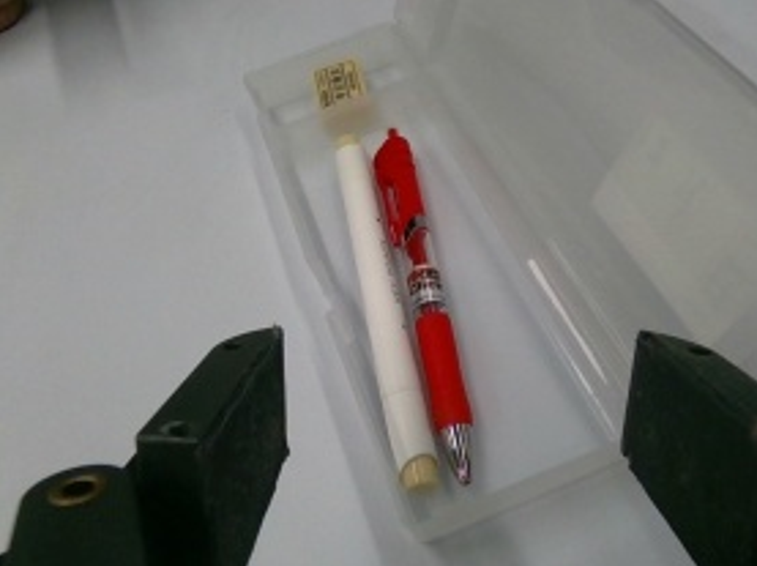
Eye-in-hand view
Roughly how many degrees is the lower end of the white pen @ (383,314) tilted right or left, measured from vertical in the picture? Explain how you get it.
Ends: lower (420,491); upper (346,135)
Result: Right by 12°.
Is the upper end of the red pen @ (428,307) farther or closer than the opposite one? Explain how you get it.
Ends: upper (387,130); lower (468,482)
Axis, lower to upper (right, down, forward): (-0.14, -0.79, 0.60)
Result: Farther.
